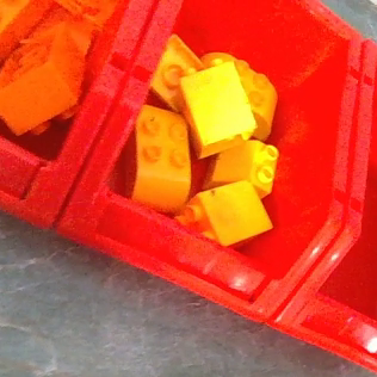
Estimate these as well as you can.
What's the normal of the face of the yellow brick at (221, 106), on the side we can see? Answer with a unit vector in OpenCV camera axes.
[0.07, -0.04, -1.00]
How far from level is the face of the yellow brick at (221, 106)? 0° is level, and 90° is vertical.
35°
